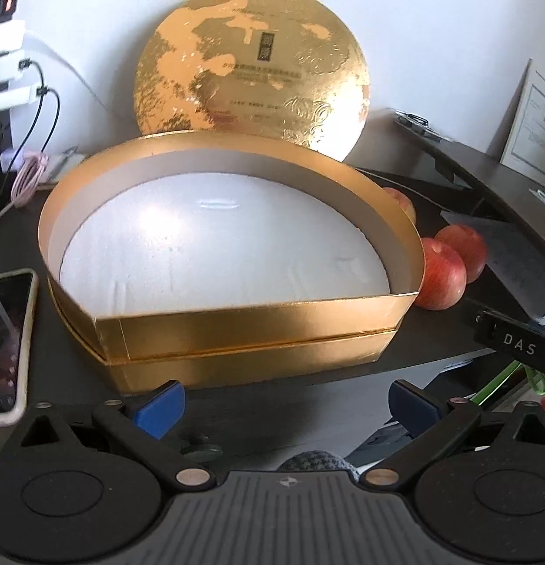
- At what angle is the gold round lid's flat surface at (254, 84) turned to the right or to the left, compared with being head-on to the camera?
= 11° to the right.
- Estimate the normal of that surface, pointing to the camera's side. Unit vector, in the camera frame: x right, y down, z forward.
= (0.25, 0.45, -0.86)
